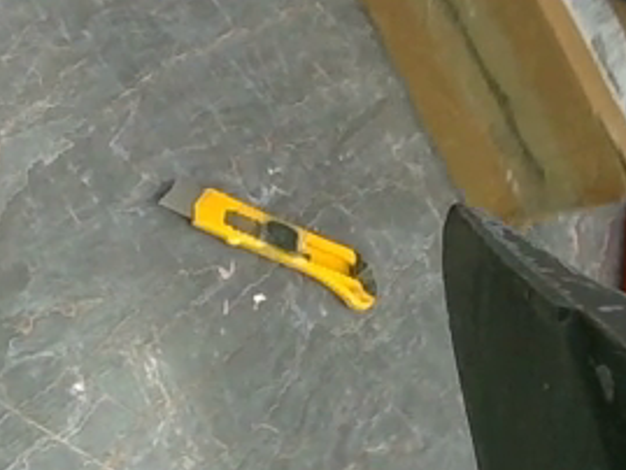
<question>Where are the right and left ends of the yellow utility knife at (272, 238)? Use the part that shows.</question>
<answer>(380, 287) and (165, 190)</answer>
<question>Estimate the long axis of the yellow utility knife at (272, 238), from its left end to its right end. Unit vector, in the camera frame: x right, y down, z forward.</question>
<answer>(0.74, 0.34, 0.58)</answer>
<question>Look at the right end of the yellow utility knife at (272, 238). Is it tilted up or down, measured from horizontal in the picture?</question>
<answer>down</answer>
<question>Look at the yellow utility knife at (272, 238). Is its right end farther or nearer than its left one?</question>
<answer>farther</answer>
